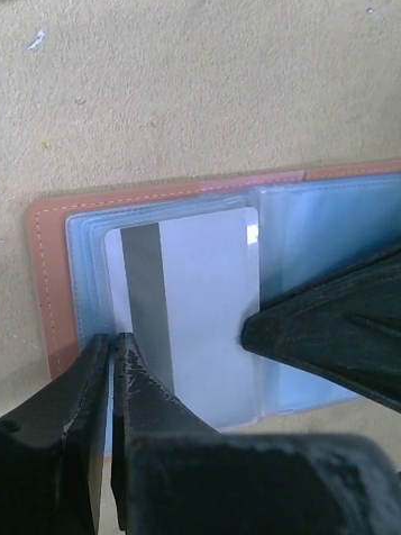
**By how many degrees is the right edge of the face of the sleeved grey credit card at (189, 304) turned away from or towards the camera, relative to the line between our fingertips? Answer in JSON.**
{"direction": "away", "degrees": 13}

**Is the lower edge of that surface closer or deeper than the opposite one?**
Deeper.

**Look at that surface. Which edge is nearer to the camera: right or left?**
Left.

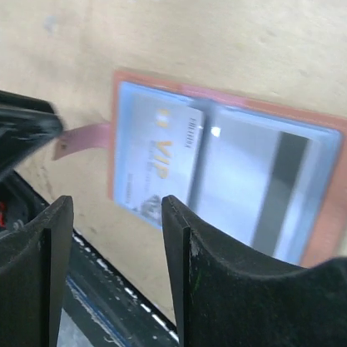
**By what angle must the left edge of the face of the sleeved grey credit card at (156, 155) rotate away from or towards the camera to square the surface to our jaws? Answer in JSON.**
{"turn": "towards", "degrees": 47}

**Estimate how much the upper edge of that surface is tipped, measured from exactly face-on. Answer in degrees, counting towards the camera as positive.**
15

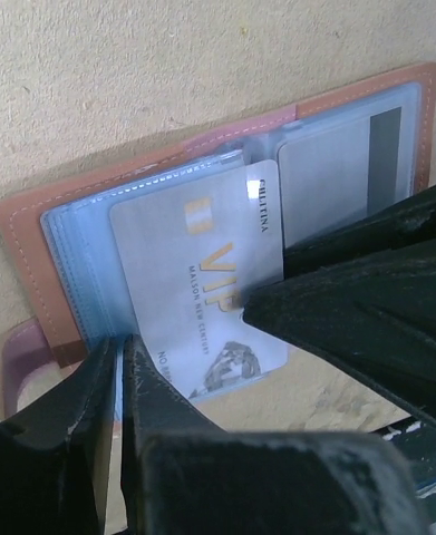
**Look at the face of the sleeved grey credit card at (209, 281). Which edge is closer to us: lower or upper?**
Upper.

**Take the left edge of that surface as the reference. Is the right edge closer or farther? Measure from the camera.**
Farther.

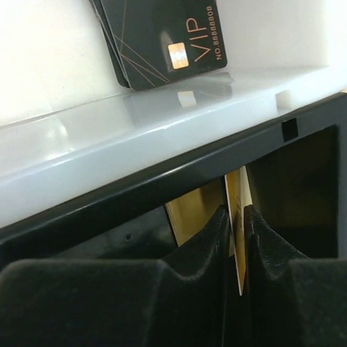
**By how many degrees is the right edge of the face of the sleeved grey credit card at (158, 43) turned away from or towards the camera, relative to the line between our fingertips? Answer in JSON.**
{"direction": "away", "degrees": 30}

